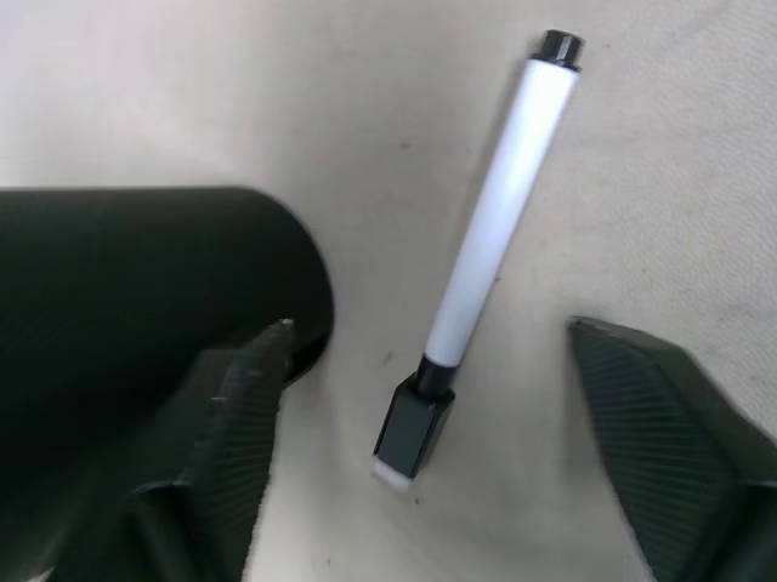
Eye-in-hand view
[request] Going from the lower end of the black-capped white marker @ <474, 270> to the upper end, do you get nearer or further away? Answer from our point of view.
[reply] nearer
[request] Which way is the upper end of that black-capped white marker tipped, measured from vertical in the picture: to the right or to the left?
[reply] right
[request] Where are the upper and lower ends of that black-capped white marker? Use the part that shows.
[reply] <564, 32> and <391, 486>
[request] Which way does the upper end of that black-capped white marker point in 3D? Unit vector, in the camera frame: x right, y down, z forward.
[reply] x=0.29, y=-0.90, z=-0.34
